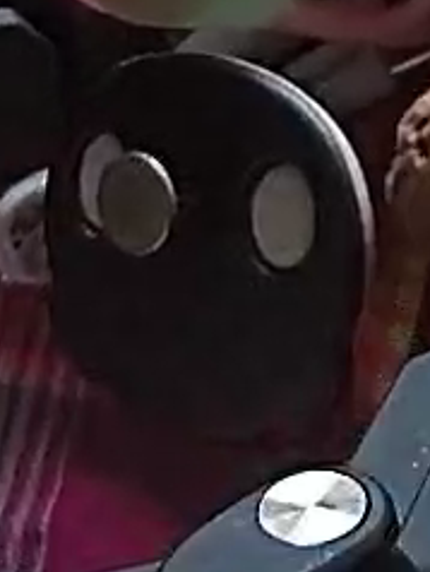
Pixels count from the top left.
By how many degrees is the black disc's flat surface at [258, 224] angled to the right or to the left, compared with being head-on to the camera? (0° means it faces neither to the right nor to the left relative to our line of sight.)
35° to the left
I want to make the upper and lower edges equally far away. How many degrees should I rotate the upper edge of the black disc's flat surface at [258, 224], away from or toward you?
turn it 5° toward me
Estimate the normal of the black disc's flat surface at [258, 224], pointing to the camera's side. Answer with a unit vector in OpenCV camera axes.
(-0.59, -0.03, -0.80)
